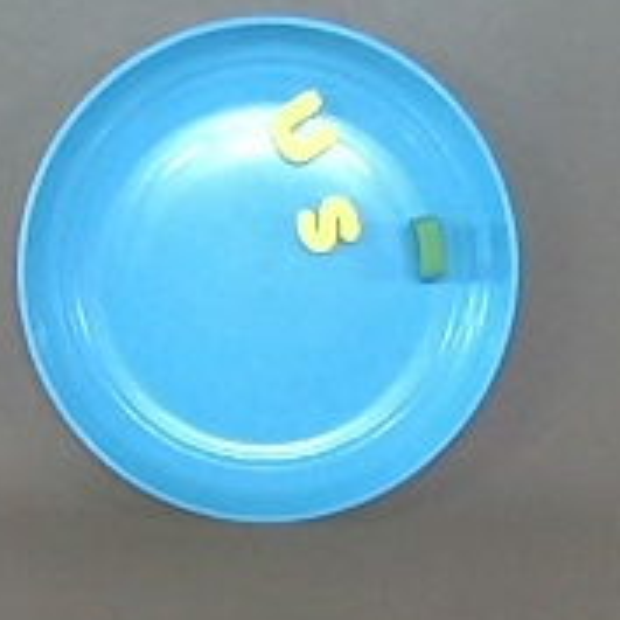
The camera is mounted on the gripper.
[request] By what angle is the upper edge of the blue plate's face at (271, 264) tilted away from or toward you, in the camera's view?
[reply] Toward me by 3 deg.
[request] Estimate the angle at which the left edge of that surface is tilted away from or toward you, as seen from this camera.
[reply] Toward me by 2 deg.
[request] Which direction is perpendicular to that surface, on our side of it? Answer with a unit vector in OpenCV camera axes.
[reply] [0.06, 0.08, -1.00]
